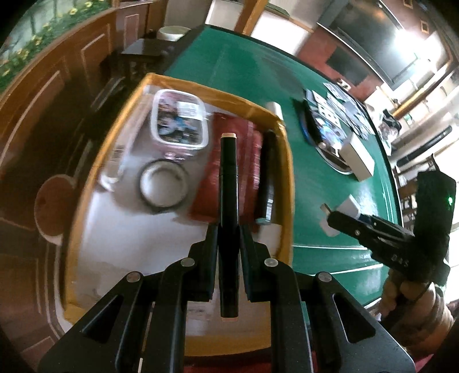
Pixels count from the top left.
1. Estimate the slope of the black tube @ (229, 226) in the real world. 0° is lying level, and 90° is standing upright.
3 deg
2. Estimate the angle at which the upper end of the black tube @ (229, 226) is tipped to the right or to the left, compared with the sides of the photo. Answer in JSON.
{"direction": "none", "degrees": 0}
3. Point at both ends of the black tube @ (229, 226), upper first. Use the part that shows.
(228, 133) and (230, 318)
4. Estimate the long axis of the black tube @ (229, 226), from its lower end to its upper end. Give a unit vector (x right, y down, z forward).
x=-0.01, y=-0.95, z=0.32
